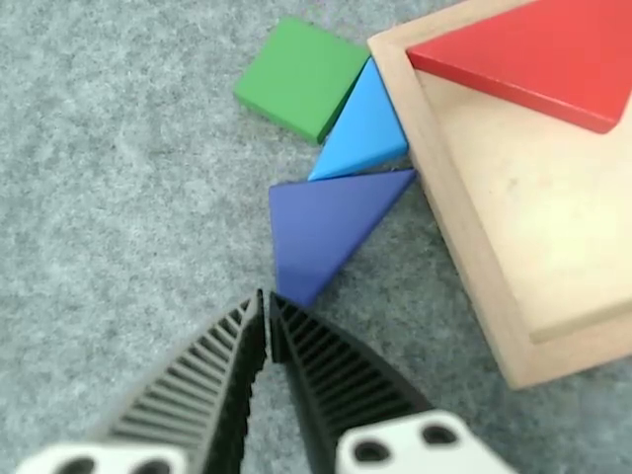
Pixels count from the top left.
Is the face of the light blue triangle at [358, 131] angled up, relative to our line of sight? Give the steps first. Normal (right, down, forward): (-0.13, -0.22, -0.97)
Result: yep
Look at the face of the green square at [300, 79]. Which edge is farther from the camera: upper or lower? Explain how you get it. Normal (right, down, forward): (-0.11, -0.22, -0.97)
Result: upper
